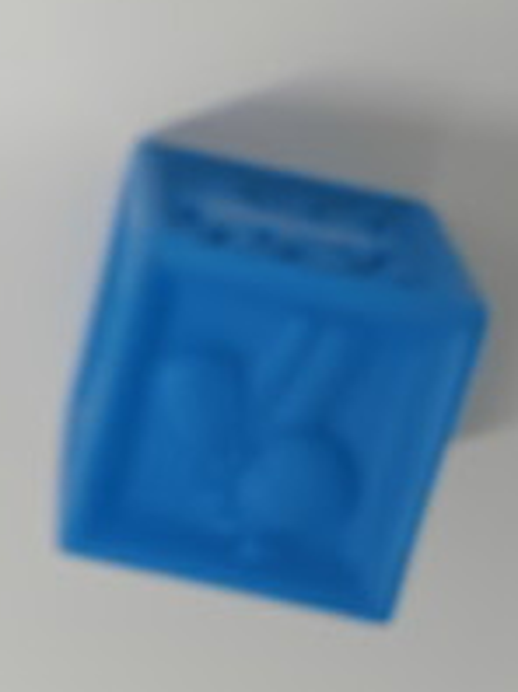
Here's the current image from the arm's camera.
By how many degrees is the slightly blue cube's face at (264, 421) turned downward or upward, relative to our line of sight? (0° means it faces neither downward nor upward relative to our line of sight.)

down by 25 degrees

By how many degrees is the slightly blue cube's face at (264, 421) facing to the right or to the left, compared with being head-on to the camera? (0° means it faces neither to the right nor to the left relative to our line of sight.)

right by 3 degrees

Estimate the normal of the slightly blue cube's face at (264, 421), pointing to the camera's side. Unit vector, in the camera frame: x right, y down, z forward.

x=0.04, y=0.39, z=-0.92

